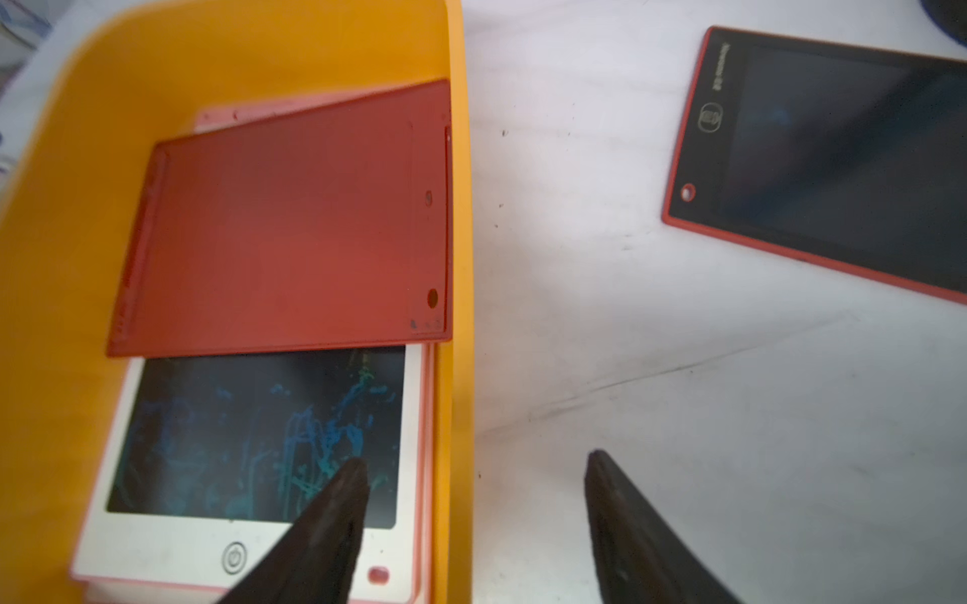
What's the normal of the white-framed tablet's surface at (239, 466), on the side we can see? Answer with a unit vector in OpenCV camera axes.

x=-0.13, y=-0.24, z=-0.96

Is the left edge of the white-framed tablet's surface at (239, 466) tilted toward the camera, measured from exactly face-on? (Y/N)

N

